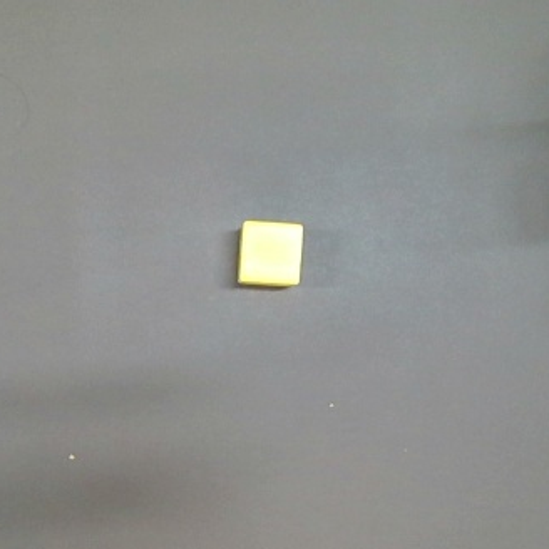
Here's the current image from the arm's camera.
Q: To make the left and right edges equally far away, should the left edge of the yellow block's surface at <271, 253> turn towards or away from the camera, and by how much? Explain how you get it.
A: Normal (right, down, forward): x=0.07, y=-0.02, z=-1.00
Result: turn it 4 deg away from the camera
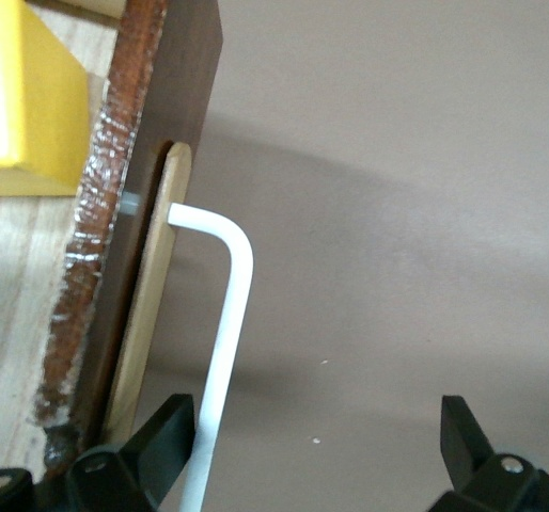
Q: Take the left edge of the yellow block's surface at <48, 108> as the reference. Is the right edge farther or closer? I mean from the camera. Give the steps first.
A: Normal (right, down, forward): x=1.00, y=0.01, z=-0.09
Result: farther
